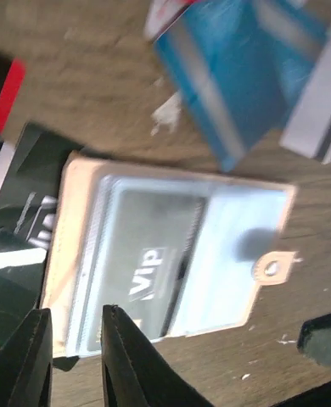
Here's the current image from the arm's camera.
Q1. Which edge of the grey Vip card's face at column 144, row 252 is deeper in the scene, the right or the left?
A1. The right edge

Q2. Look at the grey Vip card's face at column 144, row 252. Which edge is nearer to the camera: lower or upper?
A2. The upper edge

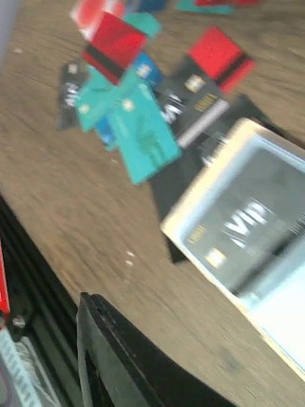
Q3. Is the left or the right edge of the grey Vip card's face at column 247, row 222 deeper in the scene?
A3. The left edge

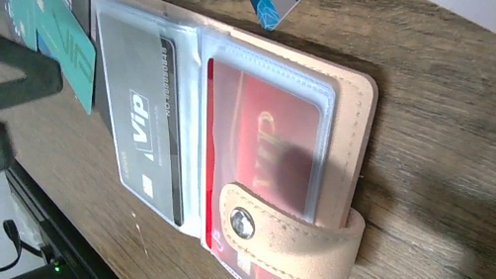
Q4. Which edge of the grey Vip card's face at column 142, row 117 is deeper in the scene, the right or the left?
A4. The left edge

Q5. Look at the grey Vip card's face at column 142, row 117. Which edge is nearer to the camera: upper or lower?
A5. The upper edge

